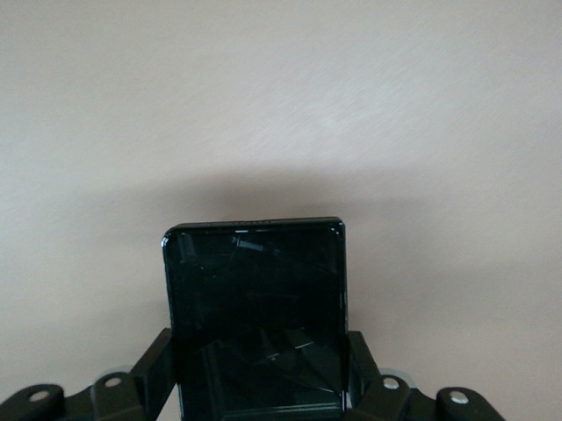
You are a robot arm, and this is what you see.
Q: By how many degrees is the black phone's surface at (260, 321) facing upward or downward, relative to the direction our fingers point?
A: 0°.
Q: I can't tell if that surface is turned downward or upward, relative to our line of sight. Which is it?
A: Down.
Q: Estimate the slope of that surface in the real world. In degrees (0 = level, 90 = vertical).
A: 4°.
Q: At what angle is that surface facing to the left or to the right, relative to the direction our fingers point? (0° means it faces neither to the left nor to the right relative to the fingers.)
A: 0°.
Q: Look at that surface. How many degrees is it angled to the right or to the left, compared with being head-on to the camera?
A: 4° left.
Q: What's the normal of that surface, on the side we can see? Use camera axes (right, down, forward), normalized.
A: (-0.01, 0.08, -1.00)
